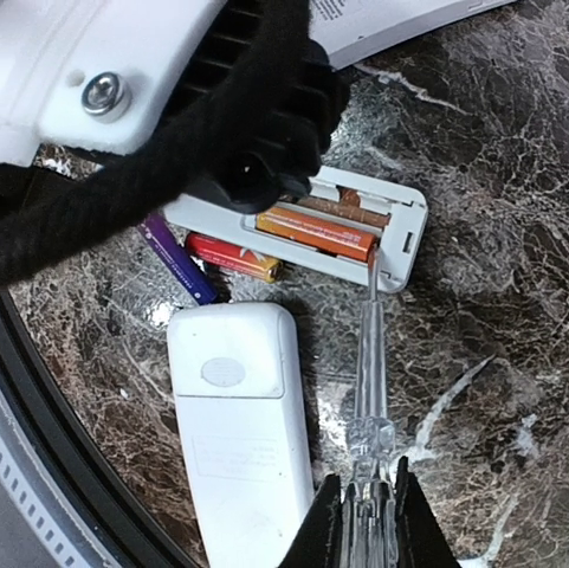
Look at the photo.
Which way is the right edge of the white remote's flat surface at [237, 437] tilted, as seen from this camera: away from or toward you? Toward me.
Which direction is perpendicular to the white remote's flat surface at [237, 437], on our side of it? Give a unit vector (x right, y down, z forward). (-0.33, -0.03, -0.94)
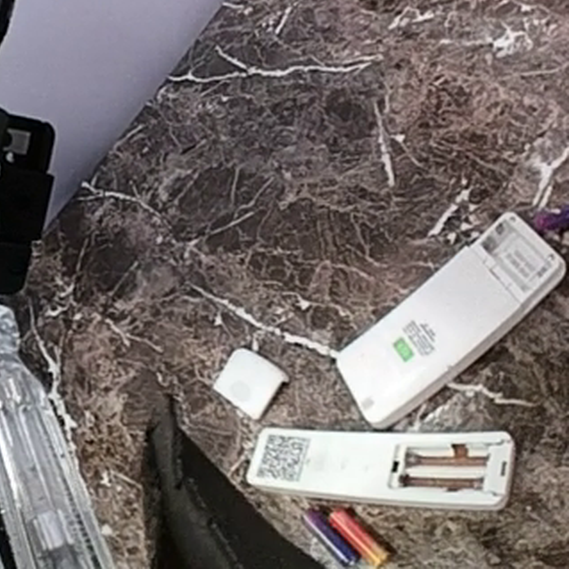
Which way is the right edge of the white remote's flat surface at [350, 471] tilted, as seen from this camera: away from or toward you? Toward me.
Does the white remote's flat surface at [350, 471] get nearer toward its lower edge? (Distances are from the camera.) Yes.
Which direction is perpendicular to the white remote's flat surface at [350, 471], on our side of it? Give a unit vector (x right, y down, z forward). (-0.47, -0.46, -0.76)
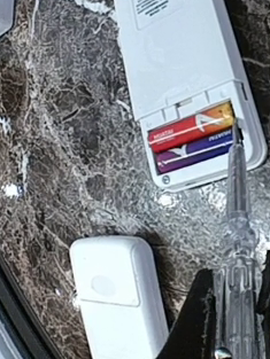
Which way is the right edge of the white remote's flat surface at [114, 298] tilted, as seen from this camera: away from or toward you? Toward me.
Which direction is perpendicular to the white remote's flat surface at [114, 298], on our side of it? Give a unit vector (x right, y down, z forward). (-0.66, 0.03, -0.75)
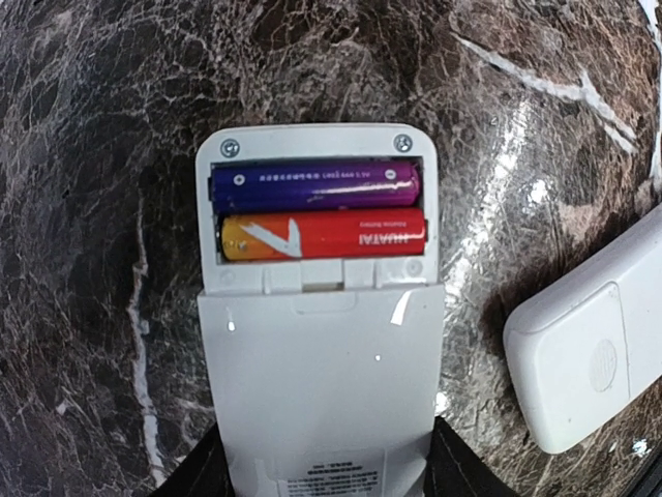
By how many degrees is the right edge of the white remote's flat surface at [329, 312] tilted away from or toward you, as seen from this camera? Away from me by 5°.
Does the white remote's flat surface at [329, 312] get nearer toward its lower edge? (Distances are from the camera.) No.
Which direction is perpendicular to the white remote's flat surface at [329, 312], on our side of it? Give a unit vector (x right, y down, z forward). (0.08, 0.09, -0.99)
